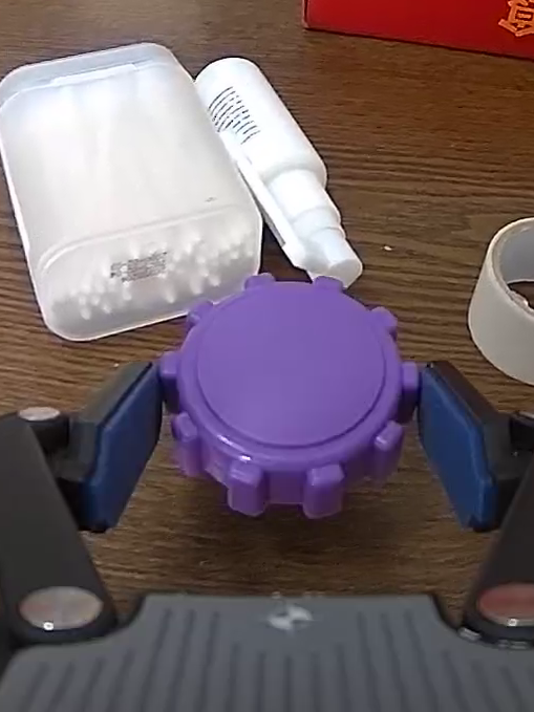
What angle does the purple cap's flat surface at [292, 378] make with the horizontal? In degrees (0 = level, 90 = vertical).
4 degrees.
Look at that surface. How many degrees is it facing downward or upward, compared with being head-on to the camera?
Up by 31 degrees.
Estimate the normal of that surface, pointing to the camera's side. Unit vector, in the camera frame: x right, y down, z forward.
(-0.01, -0.54, -0.84)
